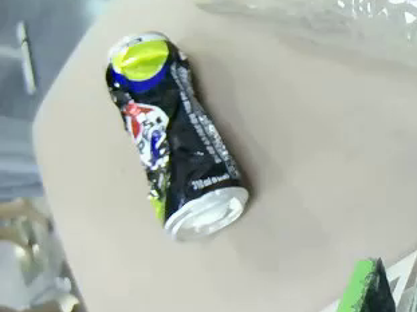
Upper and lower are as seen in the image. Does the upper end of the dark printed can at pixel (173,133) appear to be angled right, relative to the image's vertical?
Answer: no
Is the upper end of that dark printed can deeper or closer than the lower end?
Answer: deeper
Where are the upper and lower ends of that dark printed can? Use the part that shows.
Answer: (136,33) and (217,230)
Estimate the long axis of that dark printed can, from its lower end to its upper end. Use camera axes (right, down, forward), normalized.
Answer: x=-0.39, y=-0.80, z=0.45
